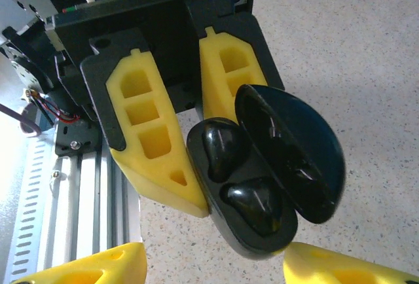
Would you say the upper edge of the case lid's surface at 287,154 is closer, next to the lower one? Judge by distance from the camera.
yes
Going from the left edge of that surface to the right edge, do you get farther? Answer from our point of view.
no
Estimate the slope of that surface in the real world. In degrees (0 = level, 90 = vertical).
78°
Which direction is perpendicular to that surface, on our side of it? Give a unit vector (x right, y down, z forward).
x=-0.88, y=0.32, z=-0.35
